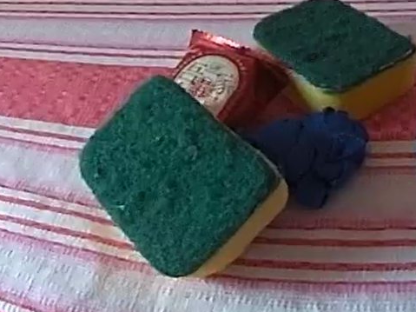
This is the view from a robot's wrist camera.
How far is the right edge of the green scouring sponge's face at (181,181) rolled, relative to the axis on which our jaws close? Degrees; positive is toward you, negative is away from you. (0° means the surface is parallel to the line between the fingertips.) 21
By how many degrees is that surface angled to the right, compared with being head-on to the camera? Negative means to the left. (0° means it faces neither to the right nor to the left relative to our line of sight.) -23
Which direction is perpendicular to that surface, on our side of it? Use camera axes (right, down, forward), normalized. x=-0.34, y=-0.27, z=-0.90
